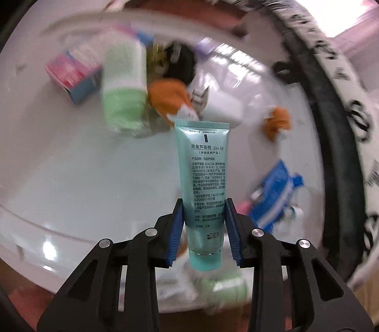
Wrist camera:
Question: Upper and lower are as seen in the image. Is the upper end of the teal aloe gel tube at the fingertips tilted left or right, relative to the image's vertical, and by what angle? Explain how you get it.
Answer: Ends: upper (202,119); lower (205,270)
Result: 1 deg left.

